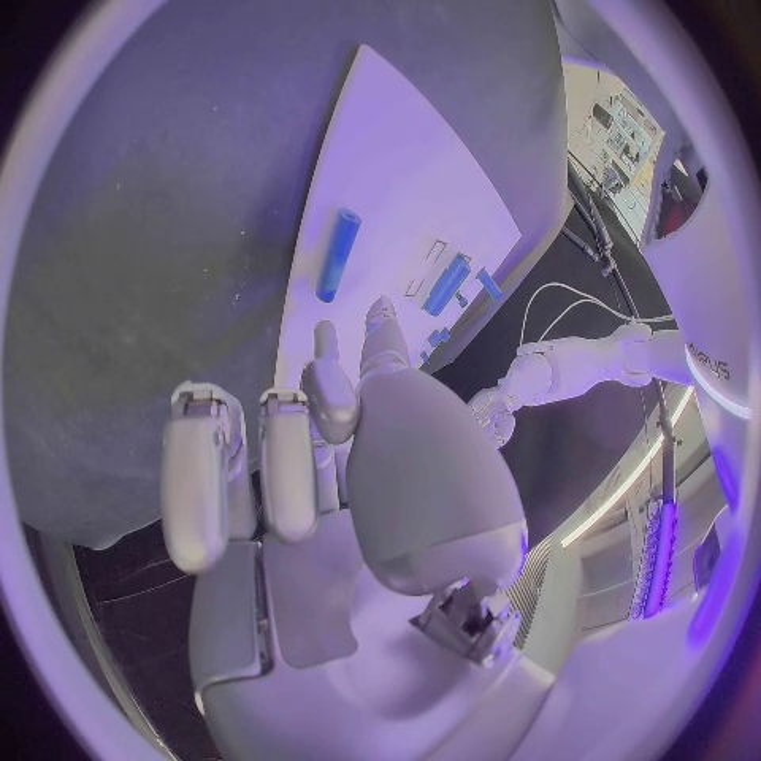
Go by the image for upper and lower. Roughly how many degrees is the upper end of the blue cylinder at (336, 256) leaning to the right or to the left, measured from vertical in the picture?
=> 17° right
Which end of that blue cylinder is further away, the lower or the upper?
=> Lower
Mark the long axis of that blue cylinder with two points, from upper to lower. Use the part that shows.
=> (351, 211) and (323, 301)
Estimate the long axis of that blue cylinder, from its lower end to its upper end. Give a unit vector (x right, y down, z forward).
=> x=0.44, y=-0.58, z=-0.69
